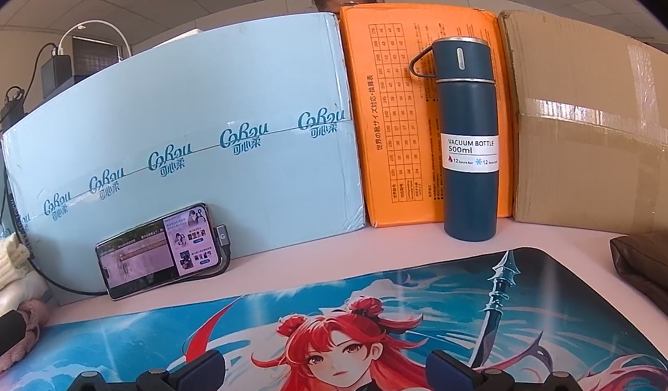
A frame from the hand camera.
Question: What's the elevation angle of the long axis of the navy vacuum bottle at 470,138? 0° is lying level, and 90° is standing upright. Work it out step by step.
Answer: Ends: lower 469,241; upper 460,36
Axis, upper to lower (right, down, forward): [0.13, 0.96, 0.25]
Up: [-0.14, -0.96, -0.24]
Result: 89 degrees

